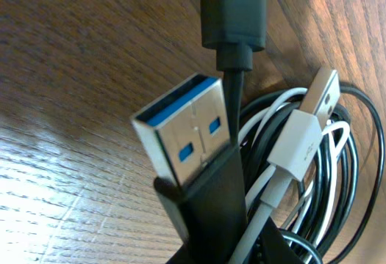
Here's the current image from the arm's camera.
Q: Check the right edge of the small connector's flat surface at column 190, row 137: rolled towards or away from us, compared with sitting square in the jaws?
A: away from us
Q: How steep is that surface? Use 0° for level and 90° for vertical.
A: 17°
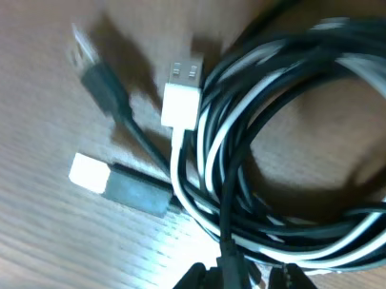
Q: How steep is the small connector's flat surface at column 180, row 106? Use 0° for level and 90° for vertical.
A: 8°
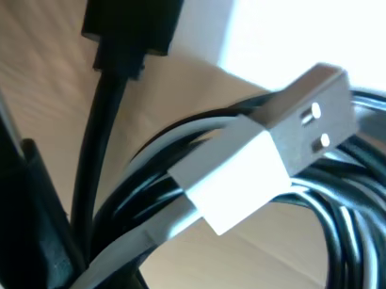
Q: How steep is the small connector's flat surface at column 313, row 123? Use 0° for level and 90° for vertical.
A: 51°
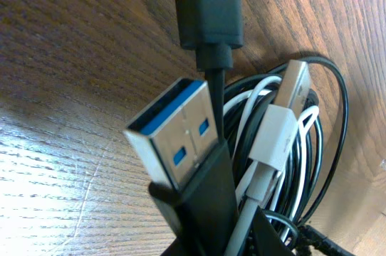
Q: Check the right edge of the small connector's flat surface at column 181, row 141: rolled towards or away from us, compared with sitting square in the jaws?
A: away from us
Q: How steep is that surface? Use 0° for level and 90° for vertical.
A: 21°
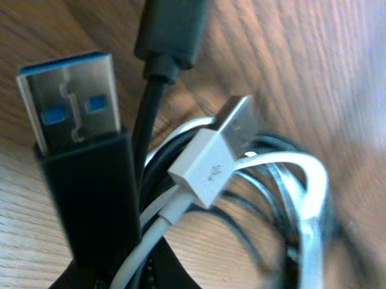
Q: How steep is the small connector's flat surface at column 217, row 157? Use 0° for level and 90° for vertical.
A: 19°
